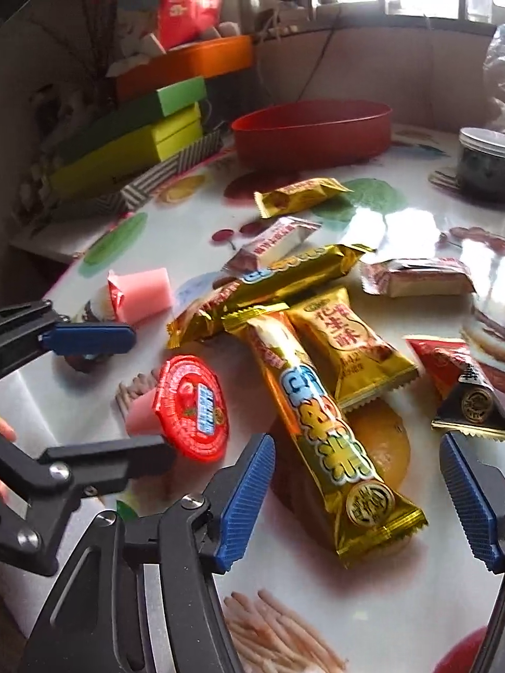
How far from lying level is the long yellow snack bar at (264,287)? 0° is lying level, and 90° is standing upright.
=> 2°
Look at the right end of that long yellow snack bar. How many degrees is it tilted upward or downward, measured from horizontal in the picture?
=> Up by 23°
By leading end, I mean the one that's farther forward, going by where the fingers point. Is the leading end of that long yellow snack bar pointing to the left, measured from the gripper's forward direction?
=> Nope
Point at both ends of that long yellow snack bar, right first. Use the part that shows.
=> (370,247) and (162,335)
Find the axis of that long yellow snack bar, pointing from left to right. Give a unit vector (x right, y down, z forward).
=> x=0.91, y=-0.42, z=0.06
